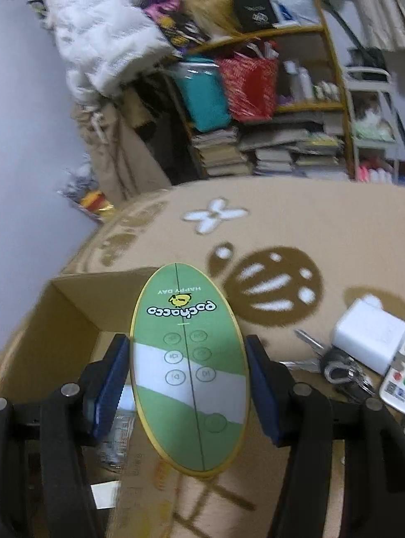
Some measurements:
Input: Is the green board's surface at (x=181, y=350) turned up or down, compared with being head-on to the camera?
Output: Up
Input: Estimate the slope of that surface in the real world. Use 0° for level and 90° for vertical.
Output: 19°
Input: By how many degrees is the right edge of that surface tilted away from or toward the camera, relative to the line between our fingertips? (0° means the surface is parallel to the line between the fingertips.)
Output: Toward by 2°
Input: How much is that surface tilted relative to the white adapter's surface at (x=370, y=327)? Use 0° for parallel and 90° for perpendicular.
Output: 15°
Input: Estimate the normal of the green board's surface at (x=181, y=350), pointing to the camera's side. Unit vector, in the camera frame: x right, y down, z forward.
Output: x=0.01, y=-0.76, z=-0.65
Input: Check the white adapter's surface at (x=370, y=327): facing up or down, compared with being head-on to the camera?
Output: Up
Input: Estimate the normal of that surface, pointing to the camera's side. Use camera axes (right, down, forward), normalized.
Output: x=-0.22, y=-0.81, z=-0.54
